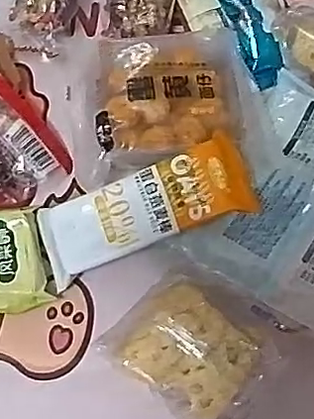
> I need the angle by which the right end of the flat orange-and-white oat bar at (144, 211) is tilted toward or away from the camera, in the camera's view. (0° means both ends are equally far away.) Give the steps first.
Ends: right (244, 164); left (42, 253)
Axis, left to right (right, down, forward): (0.90, -0.40, -0.18)
Result: Toward by 12°
